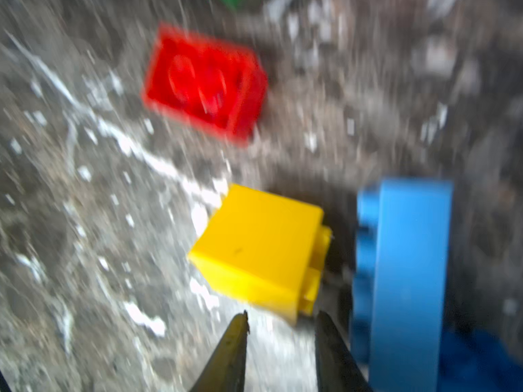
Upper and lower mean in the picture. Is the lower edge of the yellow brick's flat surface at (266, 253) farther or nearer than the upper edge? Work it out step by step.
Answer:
Normal (right, down, forward): x=-0.12, y=-0.59, z=-0.80
Result: Nearer
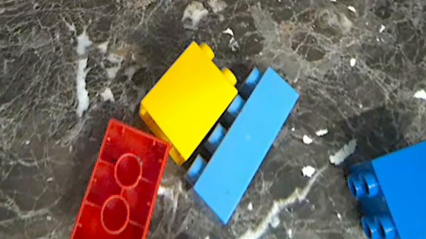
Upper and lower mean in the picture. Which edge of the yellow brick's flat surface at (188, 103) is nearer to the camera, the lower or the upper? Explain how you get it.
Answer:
Normal (right, down, forward): x=0.16, y=-0.15, z=-0.98
Result: The lower edge
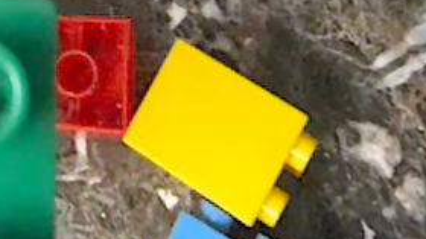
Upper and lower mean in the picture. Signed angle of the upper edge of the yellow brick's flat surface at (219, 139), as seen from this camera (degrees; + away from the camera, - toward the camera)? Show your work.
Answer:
Normal (right, down, forward): x=-0.01, y=-0.11, z=-0.99
Result: 5
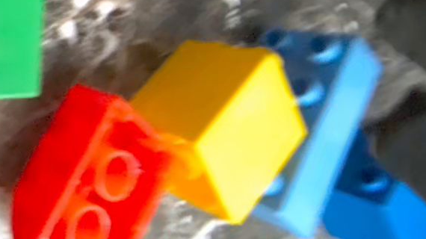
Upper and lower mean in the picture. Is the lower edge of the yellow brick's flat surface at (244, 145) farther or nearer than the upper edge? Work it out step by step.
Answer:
Normal (right, down, forward): x=0.76, y=0.21, z=-0.61
Result: Farther
